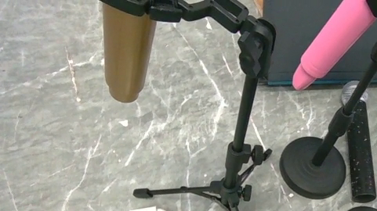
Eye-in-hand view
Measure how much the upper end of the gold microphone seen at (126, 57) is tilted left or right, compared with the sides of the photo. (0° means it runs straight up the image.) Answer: Right by 7°.
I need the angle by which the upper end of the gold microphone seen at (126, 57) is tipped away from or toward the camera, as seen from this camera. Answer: Toward the camera by 55°.
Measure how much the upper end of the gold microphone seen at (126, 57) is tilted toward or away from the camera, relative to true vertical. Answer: Toward the camera by 10°.
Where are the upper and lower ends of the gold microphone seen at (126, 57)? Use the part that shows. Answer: (131, 9) and (121, 102)
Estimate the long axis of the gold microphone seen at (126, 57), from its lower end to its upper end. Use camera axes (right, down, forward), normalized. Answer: [0.22, -0.49, -0.85]
